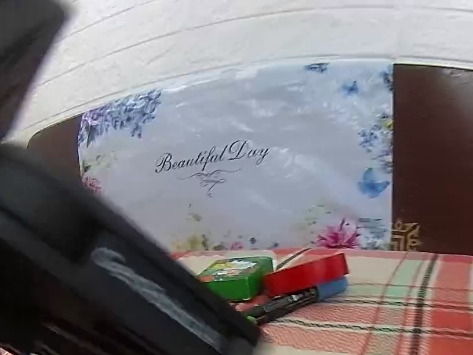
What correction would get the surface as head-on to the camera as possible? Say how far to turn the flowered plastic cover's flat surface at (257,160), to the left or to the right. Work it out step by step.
Normal (right, down, forward): (-0.42, 0.04, -0.91)
Result: Turn it 22 degrees right
